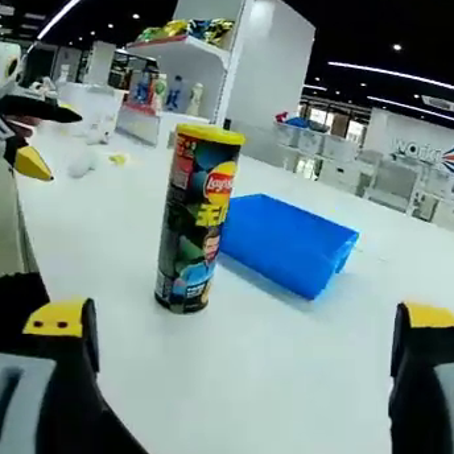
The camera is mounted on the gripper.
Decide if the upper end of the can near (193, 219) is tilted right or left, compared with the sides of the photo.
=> right
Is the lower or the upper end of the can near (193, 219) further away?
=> lower
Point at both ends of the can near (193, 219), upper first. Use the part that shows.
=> (210, 125) and (179, 313)
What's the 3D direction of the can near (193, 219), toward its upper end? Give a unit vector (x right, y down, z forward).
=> (0.19, -0.89, -0.42)
